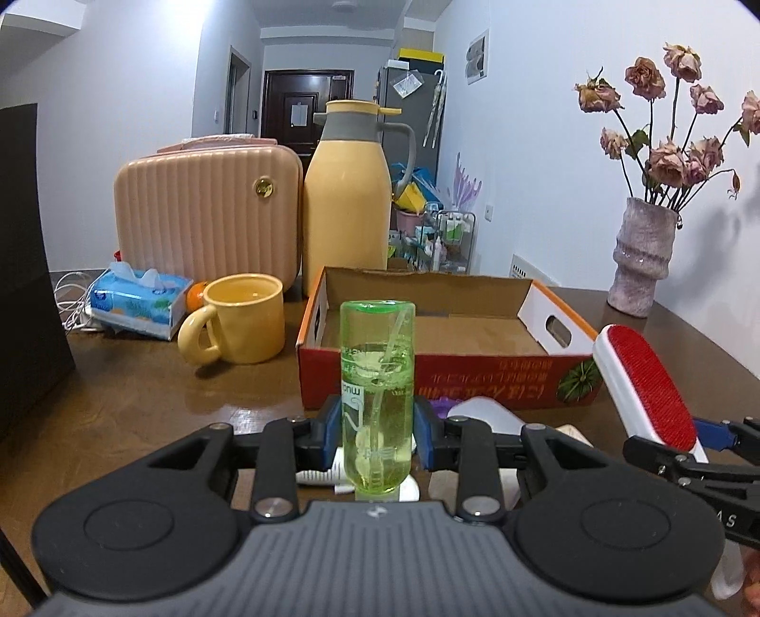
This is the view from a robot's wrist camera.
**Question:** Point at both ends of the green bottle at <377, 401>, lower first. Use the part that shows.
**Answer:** <377, 500> and <377, 301>

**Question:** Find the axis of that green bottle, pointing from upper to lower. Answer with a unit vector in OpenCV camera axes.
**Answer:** x=0.00, y=1.00, z=0.05

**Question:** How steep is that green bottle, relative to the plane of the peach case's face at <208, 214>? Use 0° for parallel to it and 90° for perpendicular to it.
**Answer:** 22 degrees.

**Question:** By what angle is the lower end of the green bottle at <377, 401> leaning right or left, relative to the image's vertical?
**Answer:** 0 degrees.

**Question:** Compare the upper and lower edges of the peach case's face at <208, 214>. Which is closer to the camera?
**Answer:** Upper.

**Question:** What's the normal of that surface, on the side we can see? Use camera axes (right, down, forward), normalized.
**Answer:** x=0.15, y=0.42, z=-0.90

